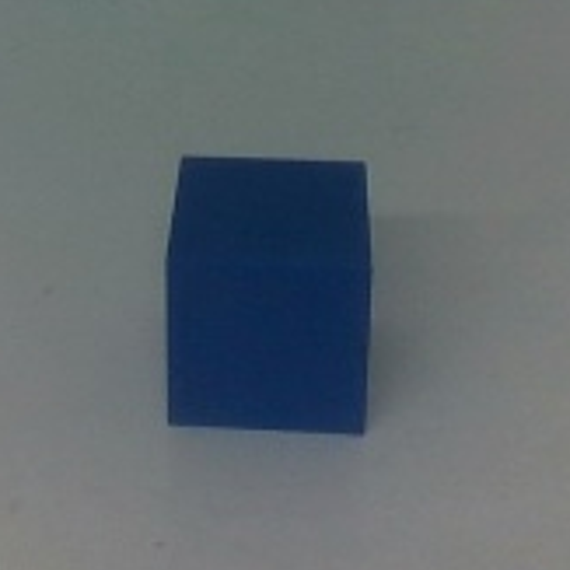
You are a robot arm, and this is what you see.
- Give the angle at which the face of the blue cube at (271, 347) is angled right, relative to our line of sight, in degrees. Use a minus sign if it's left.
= -1
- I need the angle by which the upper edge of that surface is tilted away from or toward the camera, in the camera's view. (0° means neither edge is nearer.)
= 41 degrees toward
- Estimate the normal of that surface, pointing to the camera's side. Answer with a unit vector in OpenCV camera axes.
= x=-0.01, y=0.62, z=-0.78
